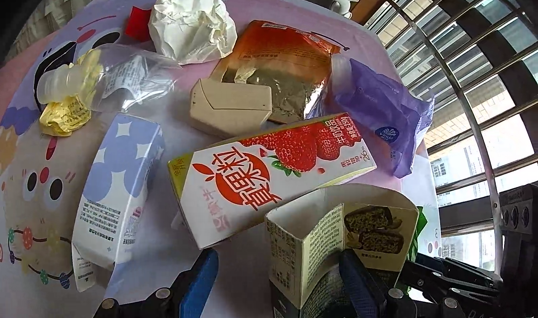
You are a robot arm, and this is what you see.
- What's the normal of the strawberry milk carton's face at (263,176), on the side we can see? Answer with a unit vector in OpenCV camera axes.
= x=0.24, y=-0.41, z=-0.88
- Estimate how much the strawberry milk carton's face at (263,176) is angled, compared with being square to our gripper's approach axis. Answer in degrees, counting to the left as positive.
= -17
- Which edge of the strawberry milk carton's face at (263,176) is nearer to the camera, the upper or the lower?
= the lower edge
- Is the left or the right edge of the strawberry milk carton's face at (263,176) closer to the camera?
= the left edge
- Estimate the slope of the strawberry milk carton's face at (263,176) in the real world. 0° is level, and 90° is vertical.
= 3°
